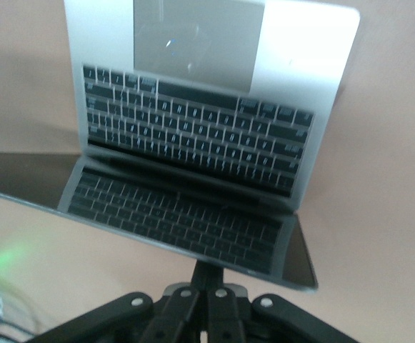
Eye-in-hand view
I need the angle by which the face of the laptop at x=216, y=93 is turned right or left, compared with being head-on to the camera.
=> 19° left
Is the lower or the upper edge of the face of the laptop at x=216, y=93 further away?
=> lower
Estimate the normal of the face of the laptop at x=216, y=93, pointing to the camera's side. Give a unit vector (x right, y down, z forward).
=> [-0.34, 0.41, -0.85]
